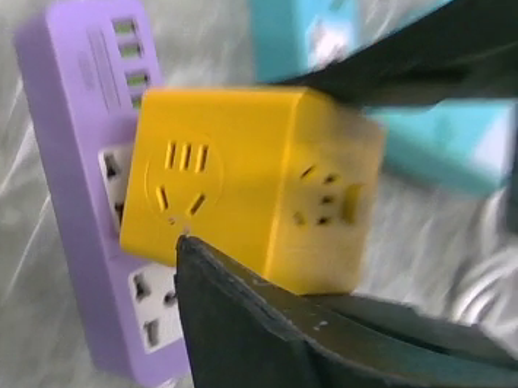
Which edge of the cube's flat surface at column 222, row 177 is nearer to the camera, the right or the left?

Right

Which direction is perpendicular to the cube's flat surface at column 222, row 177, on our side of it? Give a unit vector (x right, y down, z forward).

(-0.49, -0.07, -0.87)

